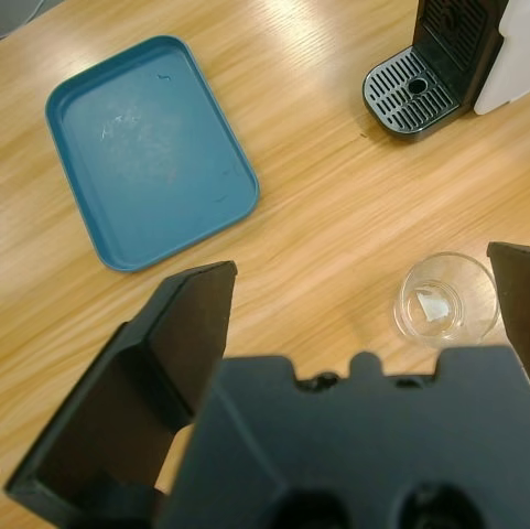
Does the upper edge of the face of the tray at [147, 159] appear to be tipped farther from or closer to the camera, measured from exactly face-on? farther from the camera
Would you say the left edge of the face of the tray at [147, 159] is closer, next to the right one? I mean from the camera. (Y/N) N
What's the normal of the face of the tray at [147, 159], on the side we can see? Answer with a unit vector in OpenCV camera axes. [-0.28, -0.21, -0.94]
